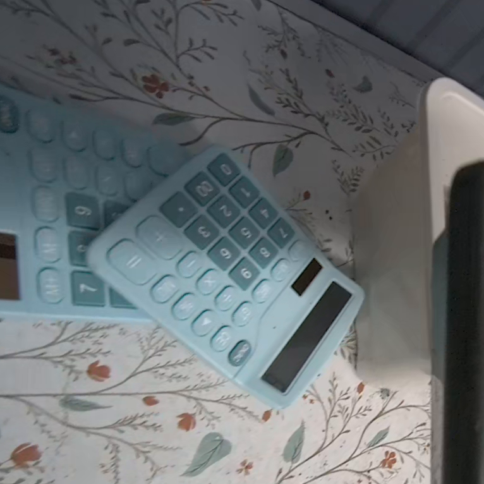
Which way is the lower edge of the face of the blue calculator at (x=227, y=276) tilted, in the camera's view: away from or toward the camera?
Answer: toward
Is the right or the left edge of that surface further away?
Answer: right
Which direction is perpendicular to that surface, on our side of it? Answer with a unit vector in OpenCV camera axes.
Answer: x=0.38, y=-0.27, z=-0.89
